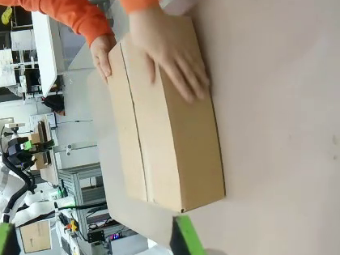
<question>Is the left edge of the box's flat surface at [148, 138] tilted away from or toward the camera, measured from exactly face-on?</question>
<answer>Away from the camera.</answer>
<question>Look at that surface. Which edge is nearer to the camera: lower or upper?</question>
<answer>The upper edge.</answer>
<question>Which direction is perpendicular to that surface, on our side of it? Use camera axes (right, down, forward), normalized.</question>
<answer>(-0.83, 0.15, -0.53)</answer>
